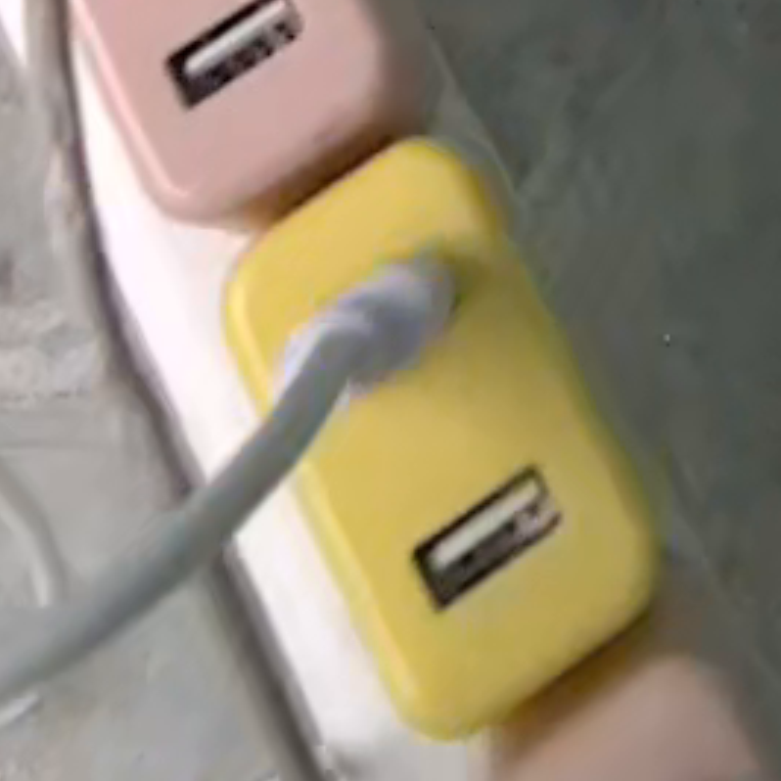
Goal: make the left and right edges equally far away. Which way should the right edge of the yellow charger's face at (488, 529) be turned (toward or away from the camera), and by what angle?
0 deg

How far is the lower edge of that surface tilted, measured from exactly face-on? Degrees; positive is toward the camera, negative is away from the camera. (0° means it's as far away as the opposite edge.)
4

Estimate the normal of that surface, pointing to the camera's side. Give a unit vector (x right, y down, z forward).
x=-0.04, y=-0.12, z=-0.99

